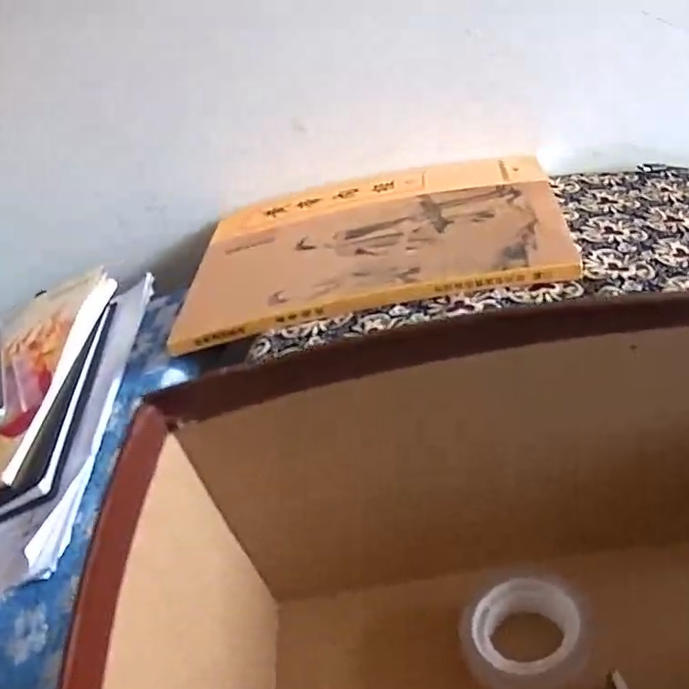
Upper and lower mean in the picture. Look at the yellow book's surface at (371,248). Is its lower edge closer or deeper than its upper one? Closer
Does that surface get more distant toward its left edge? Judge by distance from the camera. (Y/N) Y
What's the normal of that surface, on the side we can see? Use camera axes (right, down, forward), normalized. x=-0.27, y=-0.77, z=-0.58
